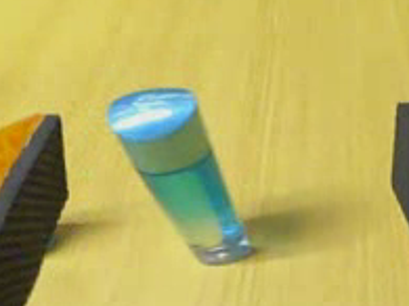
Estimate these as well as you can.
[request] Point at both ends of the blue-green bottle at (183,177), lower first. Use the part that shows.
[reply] (227,263) and (143,89)
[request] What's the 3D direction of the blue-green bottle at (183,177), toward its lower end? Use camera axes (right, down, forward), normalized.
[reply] [0.22, 0.62, 0.75]
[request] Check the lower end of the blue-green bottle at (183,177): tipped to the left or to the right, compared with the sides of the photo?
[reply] right
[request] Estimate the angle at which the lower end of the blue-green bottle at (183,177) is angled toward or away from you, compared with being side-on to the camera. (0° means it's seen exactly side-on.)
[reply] away by 52 deg
